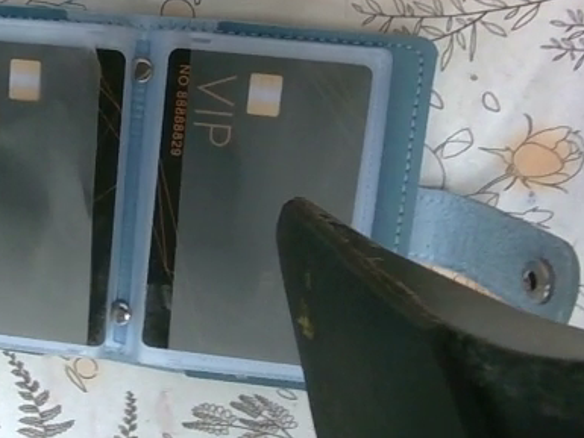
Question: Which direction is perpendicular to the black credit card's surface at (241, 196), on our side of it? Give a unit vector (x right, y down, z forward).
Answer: (0.15, 0.26, -0.95)

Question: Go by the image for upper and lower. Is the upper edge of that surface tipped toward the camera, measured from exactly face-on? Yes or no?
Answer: yes

